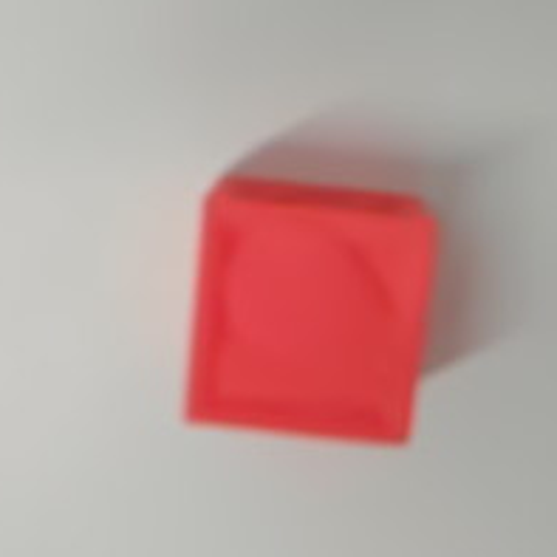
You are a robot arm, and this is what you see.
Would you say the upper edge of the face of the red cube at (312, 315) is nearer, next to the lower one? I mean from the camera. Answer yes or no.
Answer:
yes
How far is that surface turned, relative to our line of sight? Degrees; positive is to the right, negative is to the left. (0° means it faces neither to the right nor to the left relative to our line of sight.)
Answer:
1
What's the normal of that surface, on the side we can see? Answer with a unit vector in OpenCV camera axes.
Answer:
(0.00, 0.15, -0.99)
